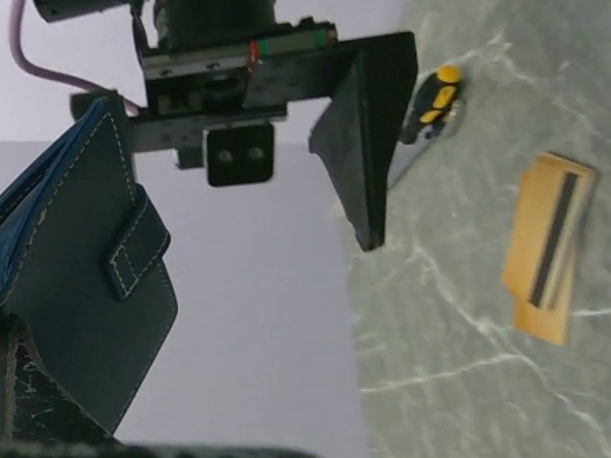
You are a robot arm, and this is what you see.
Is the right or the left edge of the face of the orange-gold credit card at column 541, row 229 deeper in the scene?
the left edge
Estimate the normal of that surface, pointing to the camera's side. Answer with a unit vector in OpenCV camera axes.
(-0.98, -0.05, -0.22)
